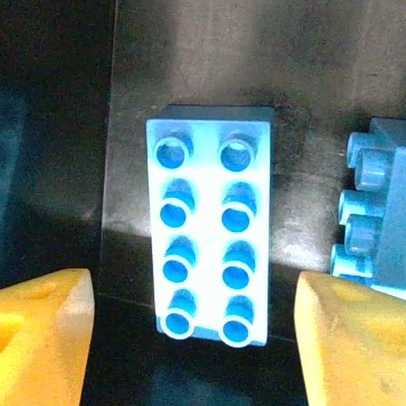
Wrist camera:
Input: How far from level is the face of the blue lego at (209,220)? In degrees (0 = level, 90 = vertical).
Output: 2°
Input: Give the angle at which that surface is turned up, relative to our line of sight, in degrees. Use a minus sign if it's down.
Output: -26
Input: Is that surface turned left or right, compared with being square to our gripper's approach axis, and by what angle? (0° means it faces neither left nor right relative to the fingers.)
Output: 14° left
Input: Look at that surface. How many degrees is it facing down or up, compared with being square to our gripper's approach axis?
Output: 12° up
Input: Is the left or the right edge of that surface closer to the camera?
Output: right
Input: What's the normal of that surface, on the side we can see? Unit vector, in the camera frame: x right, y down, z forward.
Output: x=-0.21, y=0.39, z=-0.90
